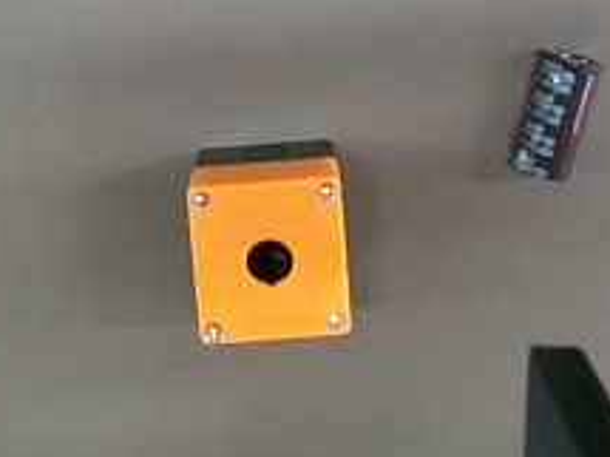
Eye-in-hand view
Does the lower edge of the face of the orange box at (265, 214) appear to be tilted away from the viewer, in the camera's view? Yes
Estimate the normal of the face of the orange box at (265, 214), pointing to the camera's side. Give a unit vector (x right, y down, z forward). (0.02, 0.34, -0.94)
